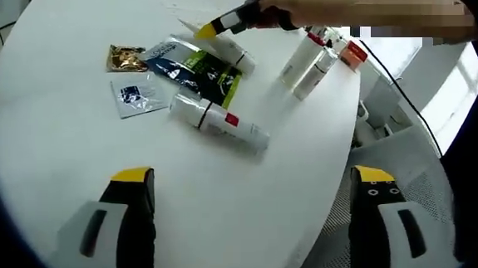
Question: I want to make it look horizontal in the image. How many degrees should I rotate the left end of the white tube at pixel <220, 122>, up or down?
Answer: turn it 24° down

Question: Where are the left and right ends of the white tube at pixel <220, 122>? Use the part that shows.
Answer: <172, 100> and <269, 142>

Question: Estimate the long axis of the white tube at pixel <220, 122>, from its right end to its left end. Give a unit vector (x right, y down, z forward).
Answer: (-0.92, -0.38, -0.12)

